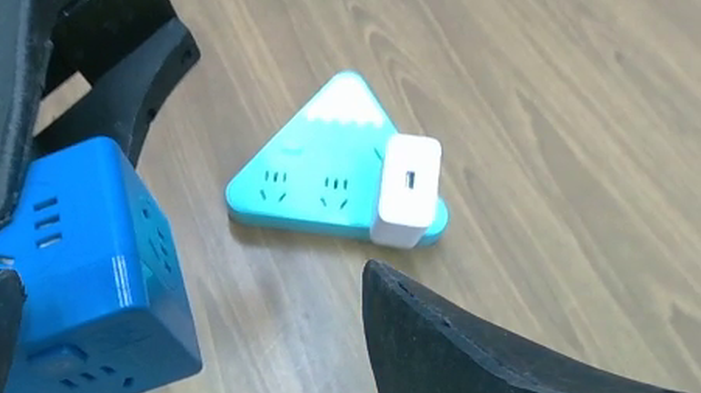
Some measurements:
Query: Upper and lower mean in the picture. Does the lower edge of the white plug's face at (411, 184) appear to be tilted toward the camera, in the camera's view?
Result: yes
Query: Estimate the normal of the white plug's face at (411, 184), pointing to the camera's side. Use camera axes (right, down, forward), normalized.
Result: [0.05, -0.32, -0.95]
